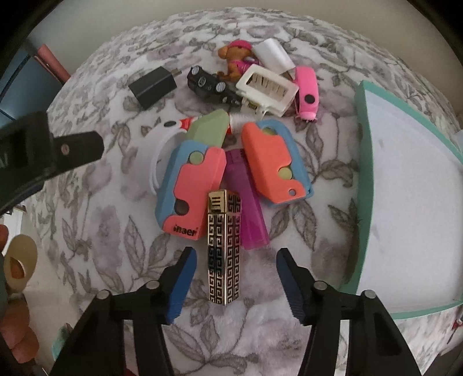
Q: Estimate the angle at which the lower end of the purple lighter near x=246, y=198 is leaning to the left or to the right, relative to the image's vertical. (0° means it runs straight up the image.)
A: to the right by 17°
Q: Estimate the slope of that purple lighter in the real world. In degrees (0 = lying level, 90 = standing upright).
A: 2°
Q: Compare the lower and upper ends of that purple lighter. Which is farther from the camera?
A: the upper end
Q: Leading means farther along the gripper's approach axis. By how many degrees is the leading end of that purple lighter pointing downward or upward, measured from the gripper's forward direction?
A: upward by 64°
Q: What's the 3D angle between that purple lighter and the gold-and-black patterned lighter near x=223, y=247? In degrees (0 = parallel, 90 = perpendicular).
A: 15°
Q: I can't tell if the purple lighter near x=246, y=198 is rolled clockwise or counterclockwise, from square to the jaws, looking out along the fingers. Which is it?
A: counterclockwise
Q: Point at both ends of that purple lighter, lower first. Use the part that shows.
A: x=260, y=247 and x=231, y=150
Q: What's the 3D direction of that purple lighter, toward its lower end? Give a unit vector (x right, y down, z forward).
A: x=0.26, y=0.92, z=-0.28
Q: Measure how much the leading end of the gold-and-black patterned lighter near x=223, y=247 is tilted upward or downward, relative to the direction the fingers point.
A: upward by 69°
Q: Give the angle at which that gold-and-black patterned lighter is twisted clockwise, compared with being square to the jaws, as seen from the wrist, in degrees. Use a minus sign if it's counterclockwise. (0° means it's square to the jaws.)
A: -1
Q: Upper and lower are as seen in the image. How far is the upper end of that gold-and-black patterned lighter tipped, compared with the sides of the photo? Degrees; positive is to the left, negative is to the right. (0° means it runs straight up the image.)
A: 1
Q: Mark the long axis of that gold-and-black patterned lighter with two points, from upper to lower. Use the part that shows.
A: x=222, y=189 and x=225, y=304
